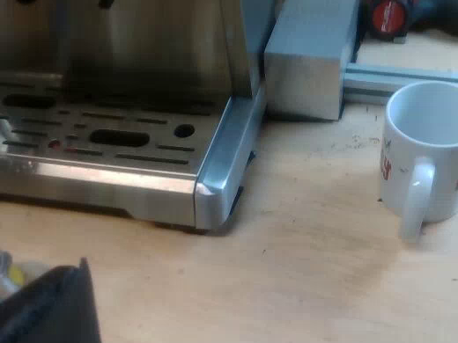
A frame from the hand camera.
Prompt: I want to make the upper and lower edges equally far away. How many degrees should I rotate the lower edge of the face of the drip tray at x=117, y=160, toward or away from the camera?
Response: turn it 47° away from the camera

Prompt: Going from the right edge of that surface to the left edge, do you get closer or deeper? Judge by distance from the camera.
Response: deeper

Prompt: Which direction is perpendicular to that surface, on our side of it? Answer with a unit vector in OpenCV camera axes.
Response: (-0.14, -0.69, -0.71)

